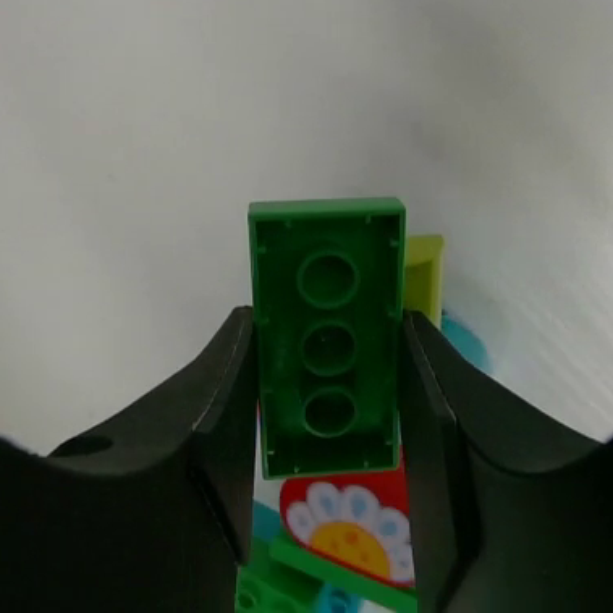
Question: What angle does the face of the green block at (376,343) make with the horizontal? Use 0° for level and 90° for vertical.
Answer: 25 degrees

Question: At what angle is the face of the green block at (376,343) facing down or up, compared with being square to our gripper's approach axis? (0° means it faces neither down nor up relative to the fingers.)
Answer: up by 39 degrees

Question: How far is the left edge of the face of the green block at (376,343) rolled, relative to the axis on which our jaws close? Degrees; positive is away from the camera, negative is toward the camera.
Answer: -5

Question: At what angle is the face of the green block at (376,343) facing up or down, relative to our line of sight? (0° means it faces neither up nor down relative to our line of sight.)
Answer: down by 20 degrees

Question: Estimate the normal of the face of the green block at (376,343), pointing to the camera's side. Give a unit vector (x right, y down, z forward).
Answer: (0.05, 0.29, -0.96)

